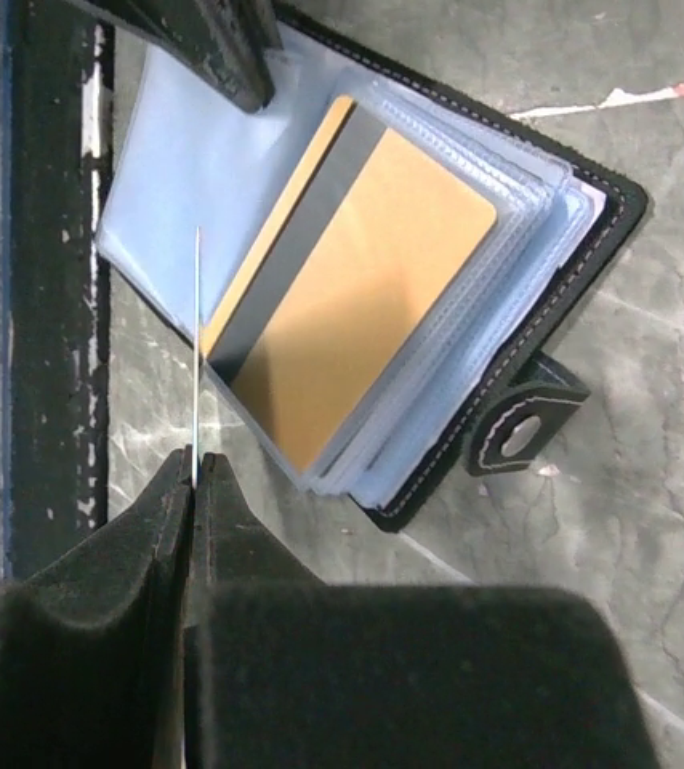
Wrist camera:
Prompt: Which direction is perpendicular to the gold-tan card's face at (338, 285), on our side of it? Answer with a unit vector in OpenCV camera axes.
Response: (-0.55, 0.05, -0.84)

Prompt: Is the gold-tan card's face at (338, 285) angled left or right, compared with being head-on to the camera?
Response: Left.

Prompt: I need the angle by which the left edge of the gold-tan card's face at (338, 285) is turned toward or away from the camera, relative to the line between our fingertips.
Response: Away from the camera by 42°.

